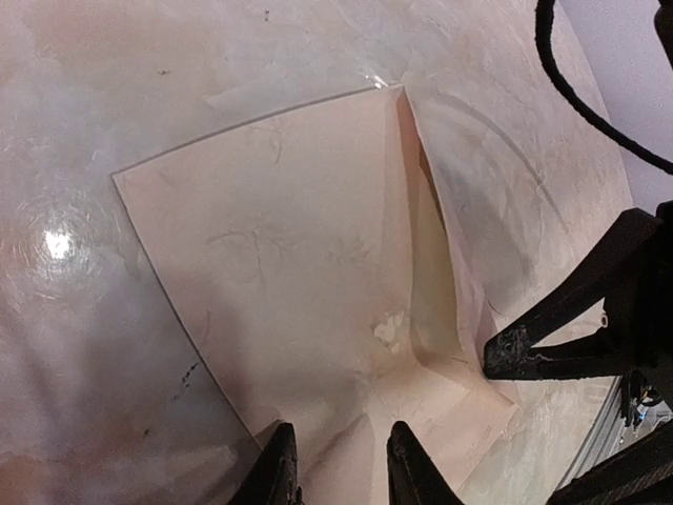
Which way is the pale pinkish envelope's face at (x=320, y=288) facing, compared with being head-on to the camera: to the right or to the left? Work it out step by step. Normal (right, down, forward): (0.55, -0.13, -0.82)
Result: right
